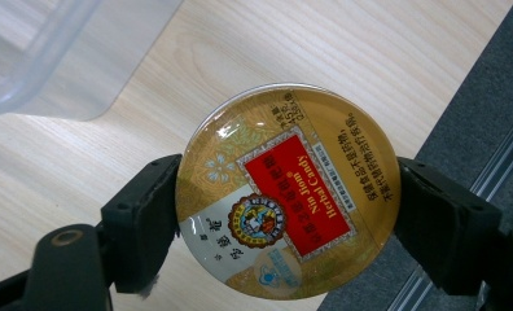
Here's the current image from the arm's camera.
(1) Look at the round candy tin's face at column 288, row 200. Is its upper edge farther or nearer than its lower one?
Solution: nearer
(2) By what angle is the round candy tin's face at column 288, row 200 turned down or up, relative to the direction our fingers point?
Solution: 9° up
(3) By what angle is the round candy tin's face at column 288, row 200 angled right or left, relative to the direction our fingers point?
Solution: 2° right
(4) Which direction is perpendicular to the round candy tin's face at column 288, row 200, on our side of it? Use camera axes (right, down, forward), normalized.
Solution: (0.04, 0.16, -0.99)
